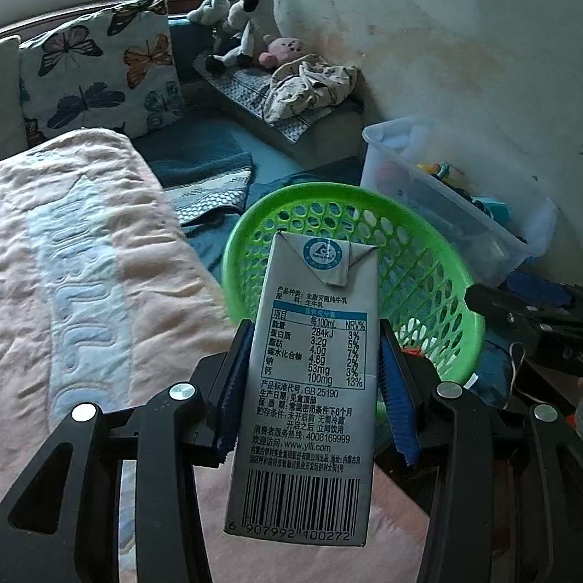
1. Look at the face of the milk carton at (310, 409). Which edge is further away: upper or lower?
upper
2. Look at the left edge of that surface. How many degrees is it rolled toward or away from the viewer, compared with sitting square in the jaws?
toward by 4 degrees
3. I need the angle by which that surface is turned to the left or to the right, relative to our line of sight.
right by 5 degrees
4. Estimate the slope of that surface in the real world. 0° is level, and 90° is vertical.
10 degrees
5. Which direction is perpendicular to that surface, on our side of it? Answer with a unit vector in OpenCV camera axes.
[0.04, -0.47, -0.88]
